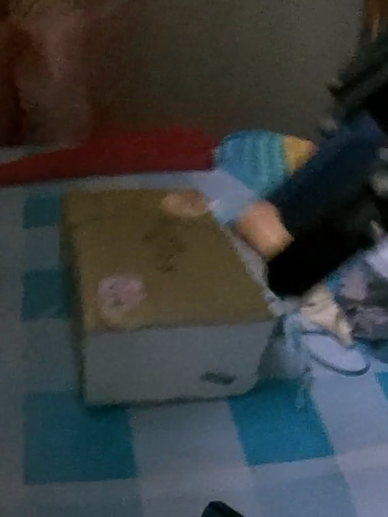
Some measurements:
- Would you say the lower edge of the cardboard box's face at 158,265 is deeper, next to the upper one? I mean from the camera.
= No.
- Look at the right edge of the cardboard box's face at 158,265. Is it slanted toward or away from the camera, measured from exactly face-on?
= Away from the camera.
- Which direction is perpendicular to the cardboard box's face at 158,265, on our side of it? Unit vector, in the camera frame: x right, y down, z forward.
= x=0.16, y=-0.81, z=-0.57
